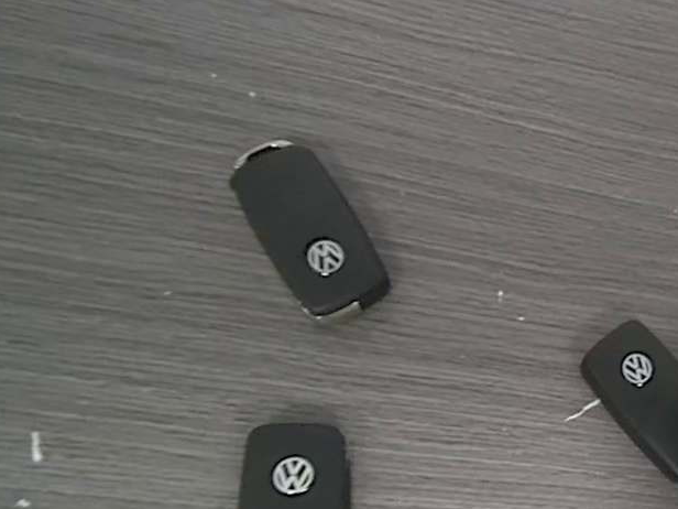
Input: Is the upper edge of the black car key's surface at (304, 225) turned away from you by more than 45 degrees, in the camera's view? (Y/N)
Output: N
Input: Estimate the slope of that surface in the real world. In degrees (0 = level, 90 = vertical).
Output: 1 degree
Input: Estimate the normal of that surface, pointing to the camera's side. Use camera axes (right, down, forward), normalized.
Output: x=-0.15, y=-0.45, z=-0.88
